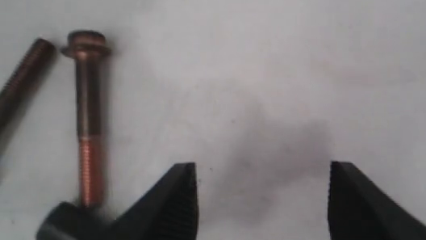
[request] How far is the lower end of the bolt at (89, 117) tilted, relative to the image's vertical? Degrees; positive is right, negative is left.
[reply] 2
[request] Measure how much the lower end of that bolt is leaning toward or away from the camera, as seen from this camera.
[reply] toward the camera by 5°
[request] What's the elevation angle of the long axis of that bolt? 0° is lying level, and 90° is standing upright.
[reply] 4°
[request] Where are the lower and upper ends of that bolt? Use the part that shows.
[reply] (91, 207) and (87, 30)
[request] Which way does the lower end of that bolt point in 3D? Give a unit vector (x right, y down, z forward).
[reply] (0.07, 1.00, -0.06)
